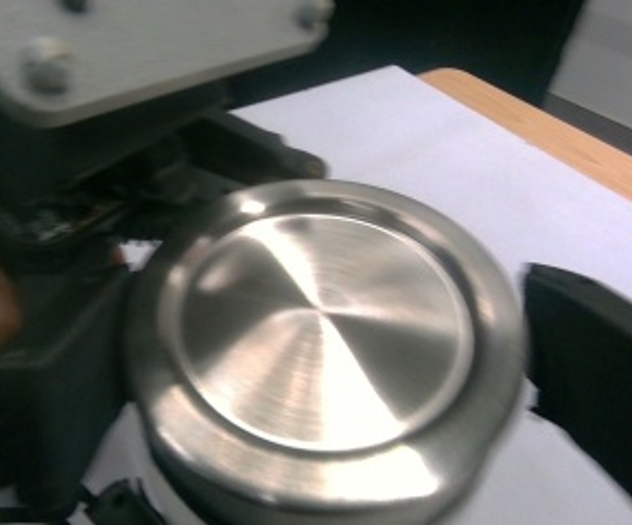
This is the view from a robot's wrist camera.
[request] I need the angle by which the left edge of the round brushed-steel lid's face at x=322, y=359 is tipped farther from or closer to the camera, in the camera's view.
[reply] 5° closer
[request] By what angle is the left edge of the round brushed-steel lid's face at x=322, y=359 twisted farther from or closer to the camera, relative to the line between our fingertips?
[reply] 0°
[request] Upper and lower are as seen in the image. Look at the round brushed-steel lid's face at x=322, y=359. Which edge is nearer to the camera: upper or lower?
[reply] lower
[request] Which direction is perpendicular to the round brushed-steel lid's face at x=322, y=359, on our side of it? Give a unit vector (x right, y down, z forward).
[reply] (0.06, -0.60, -0.80)
